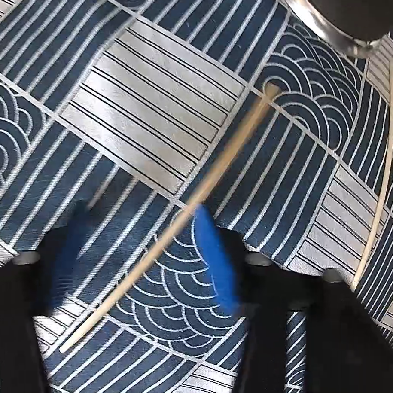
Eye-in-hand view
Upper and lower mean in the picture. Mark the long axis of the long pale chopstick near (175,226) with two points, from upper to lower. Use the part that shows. (274,84) and (60,351)
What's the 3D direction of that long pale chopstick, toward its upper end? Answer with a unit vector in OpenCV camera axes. x=0.60, y=-0.80, z=0.09
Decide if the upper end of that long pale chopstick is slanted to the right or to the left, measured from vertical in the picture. To the right
